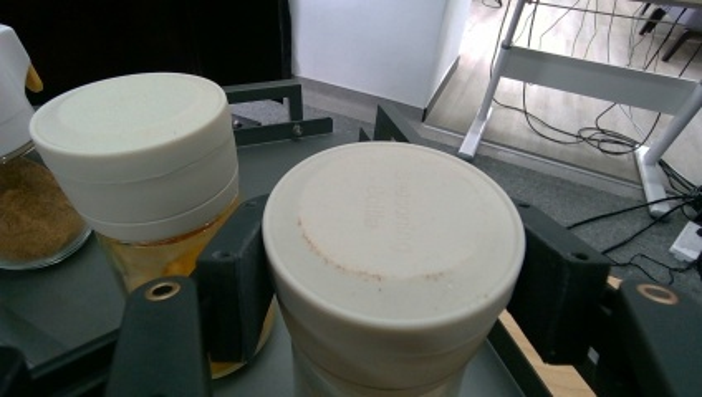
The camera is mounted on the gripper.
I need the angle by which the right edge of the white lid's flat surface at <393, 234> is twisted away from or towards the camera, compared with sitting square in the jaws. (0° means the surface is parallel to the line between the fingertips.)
0 deg
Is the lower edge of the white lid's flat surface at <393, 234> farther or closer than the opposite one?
closer
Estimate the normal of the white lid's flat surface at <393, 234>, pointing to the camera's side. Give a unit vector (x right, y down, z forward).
x=0.01, y=-0.72, z=-0.69
